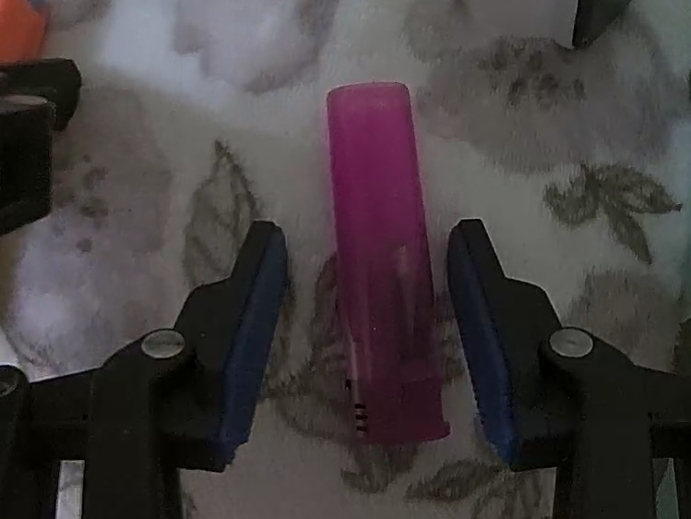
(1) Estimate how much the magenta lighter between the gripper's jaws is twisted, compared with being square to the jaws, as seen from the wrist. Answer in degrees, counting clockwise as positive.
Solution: -6
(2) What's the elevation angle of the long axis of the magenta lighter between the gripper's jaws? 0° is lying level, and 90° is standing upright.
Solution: 1 degree
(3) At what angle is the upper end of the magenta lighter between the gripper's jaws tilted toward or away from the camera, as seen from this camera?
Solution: 4 degrees away from the camera
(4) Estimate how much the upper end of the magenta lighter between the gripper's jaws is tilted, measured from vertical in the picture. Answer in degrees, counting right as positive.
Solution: -5
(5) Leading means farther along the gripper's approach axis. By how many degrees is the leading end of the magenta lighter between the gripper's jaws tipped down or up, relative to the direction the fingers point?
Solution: 53 degrees up
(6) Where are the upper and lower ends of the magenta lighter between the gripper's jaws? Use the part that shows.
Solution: (369,83) and (399,443)
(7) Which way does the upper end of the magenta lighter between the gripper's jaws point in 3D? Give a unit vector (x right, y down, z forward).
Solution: [-0.07, -0.99, 0.08]
